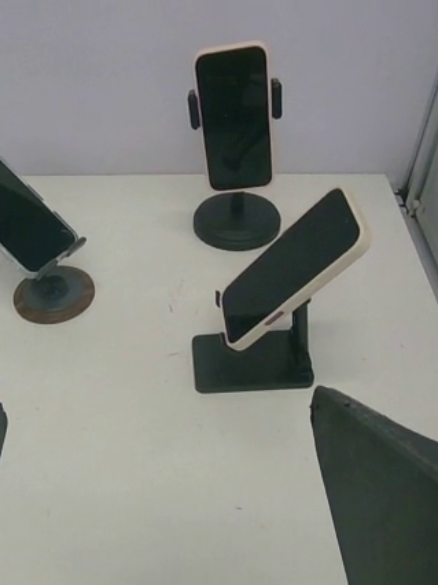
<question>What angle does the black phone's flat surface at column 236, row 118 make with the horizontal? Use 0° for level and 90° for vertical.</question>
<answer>85°.</answer>
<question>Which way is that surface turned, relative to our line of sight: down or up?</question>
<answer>Down.</answer>
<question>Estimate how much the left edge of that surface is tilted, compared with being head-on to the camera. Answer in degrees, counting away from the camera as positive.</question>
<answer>-2</answer>
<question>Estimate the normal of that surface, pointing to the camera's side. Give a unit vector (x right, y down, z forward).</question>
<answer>(0.01, 0.60, -0.80)</answer>
